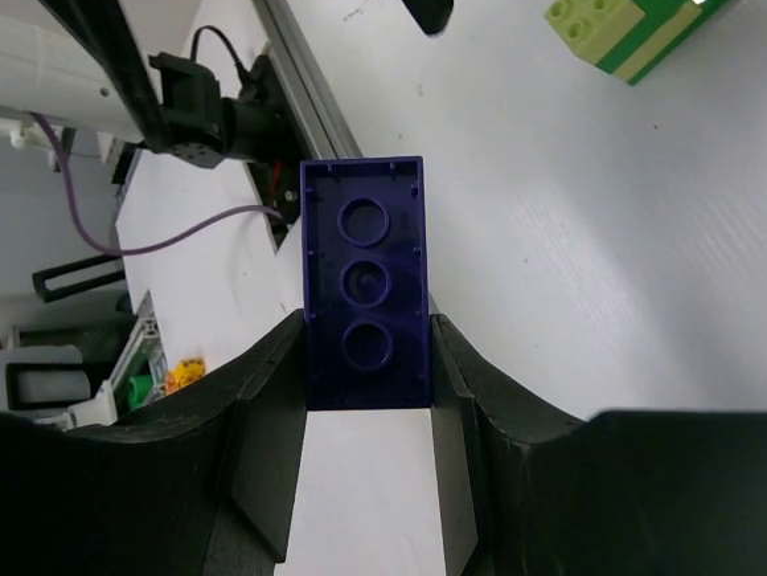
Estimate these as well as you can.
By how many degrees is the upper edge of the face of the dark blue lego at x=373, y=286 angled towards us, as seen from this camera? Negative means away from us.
-3
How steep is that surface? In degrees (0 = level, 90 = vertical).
45°
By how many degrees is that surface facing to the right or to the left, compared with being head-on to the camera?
4° to the left
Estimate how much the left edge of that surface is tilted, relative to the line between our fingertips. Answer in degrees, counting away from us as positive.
2
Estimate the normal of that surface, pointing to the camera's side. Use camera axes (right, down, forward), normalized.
x=-0.06, y=-0.04, z=-1.00
